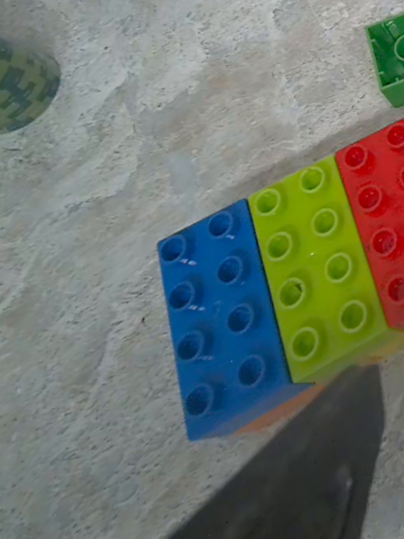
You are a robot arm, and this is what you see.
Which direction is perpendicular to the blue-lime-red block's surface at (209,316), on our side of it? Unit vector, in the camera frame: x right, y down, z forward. x=-0.56, y=-0.22, z=-0.80
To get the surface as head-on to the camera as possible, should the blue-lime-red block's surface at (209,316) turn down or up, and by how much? Turn it 11 degrees down
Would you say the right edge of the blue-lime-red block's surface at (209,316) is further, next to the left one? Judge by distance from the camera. No
